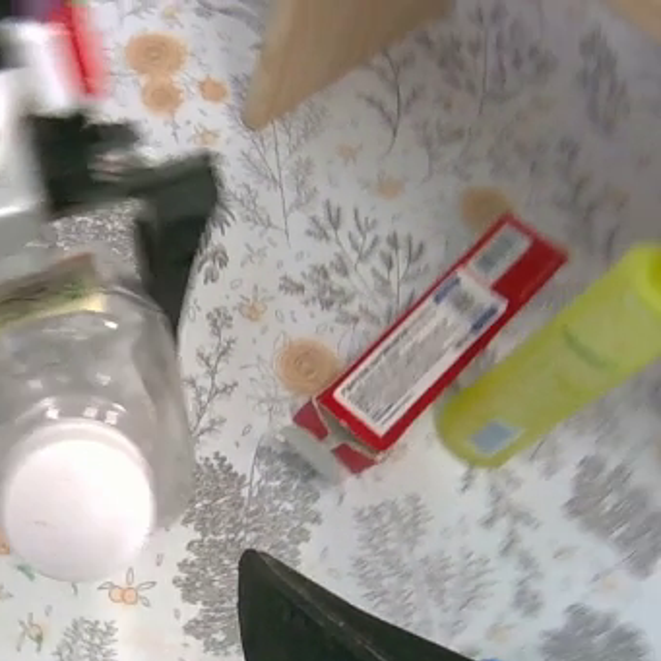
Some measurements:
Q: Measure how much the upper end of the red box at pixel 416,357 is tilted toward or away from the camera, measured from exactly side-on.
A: 36° away
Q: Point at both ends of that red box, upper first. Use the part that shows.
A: 537,232 and 312,465
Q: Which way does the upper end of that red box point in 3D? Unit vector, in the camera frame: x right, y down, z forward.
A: (0.59, -0.61, 0.53)
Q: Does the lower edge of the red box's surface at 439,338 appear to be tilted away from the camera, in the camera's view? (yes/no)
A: no
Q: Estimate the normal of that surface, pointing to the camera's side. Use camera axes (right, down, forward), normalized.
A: (0.28, -0.48, -0.83)
